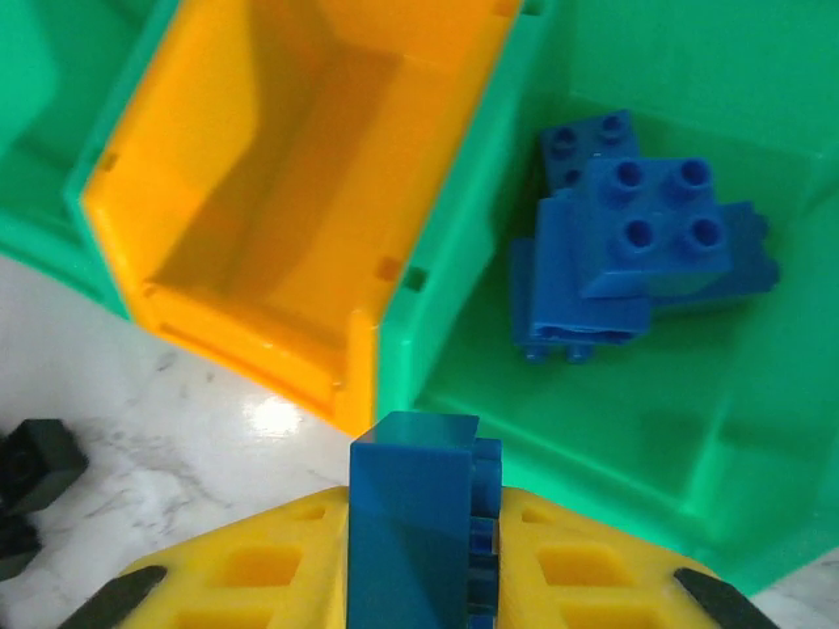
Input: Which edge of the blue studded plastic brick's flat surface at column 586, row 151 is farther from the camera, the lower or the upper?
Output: the upper edge
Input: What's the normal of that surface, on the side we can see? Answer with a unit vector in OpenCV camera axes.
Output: [-0.26, -0.22, -0.94]
